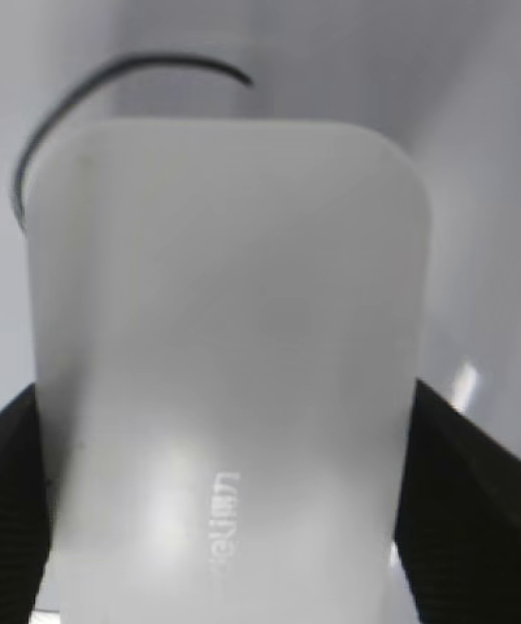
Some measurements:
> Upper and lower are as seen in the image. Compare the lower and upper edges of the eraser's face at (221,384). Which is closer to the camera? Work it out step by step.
Normal (right, down, forward): [0.06, 0.33, -0.94]
Result: The upper edge
